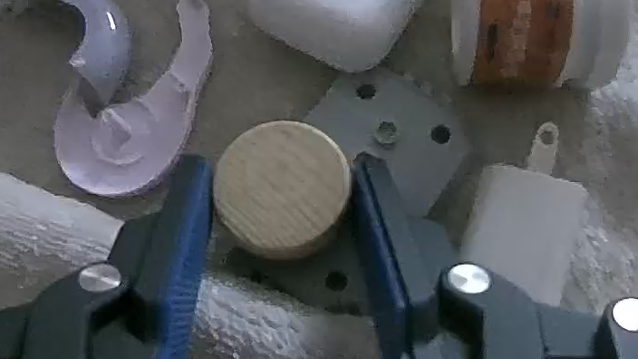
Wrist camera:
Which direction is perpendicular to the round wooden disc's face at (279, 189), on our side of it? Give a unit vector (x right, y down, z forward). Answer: (-0.10, -0.33, -0.94)
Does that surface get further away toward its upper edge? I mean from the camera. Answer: Yes
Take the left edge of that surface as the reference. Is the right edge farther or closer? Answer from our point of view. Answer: Closer
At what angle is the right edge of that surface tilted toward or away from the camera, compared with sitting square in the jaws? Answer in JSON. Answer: {"direction": "toward", "degrees": 10}
